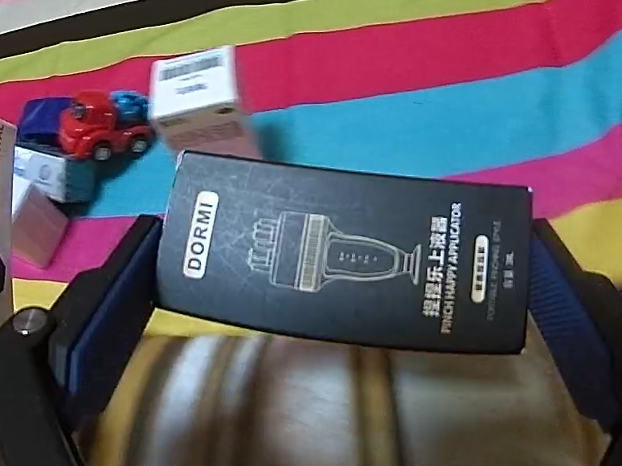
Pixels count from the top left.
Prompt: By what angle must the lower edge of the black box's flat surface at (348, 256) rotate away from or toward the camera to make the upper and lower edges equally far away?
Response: turn it 8 deg away from the camera

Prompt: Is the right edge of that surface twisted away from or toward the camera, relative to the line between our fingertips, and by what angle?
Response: 2 deg toward

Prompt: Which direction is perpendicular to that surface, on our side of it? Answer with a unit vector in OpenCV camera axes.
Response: (-0.09, -0.19, -0.98)

